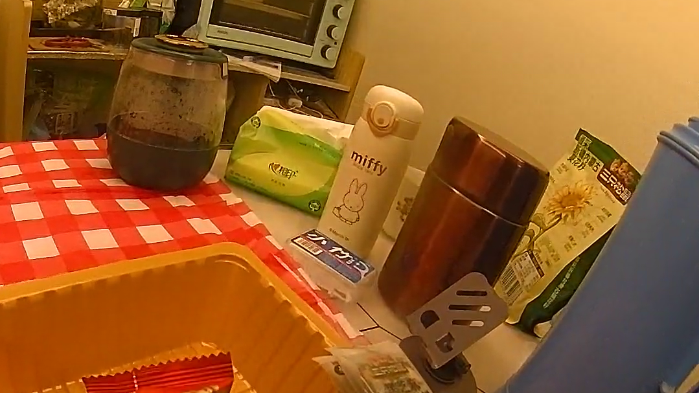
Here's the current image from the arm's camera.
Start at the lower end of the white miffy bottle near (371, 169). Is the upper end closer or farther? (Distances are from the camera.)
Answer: closer
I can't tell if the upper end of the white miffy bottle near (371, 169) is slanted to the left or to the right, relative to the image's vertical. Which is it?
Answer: right
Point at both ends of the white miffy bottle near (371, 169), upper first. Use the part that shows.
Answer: (397, 89) and (343, 248)
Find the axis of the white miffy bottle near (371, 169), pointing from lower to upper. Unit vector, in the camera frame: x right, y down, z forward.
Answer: x=0.32, y=-0.88, z=-0.34
